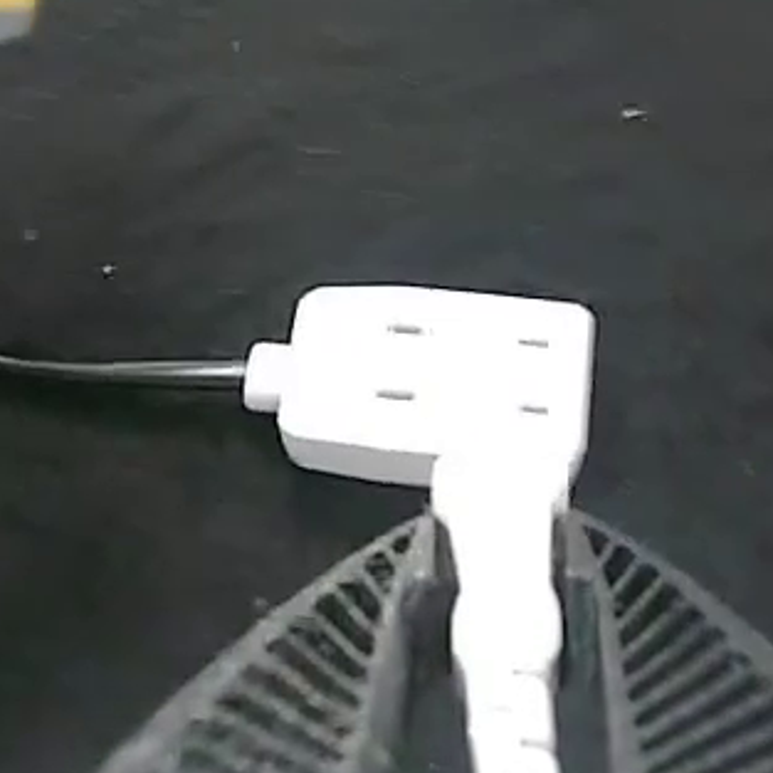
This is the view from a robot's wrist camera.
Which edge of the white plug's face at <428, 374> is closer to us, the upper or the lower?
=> the lower edge
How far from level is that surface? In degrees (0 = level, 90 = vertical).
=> 6 deg
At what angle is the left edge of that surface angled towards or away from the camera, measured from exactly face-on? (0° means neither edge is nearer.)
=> away from the camera by 4 deg
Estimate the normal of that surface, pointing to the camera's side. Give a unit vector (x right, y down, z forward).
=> (-0.10, -0.35, -0.93)
